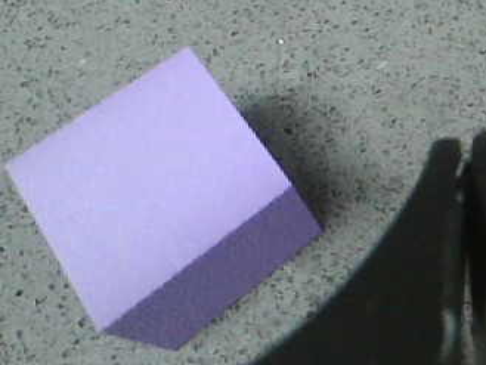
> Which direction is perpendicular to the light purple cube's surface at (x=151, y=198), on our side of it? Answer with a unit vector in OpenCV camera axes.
(-0.23, -0.26, -0.94)
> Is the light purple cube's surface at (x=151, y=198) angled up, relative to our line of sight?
yes
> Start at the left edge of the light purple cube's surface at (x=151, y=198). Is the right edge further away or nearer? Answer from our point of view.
nearer
